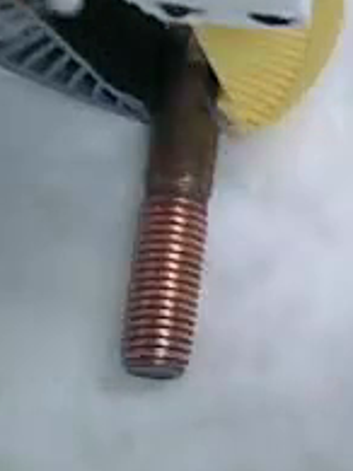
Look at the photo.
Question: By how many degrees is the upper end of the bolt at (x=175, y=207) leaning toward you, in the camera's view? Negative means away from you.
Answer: -26

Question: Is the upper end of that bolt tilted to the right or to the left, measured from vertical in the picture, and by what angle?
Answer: 8° right

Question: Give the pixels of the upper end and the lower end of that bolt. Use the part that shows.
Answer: (x=200, y=35) and (x=150, y=378)

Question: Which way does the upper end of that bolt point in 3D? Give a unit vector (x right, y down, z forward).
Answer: [0.13, -0.90, 0.42]

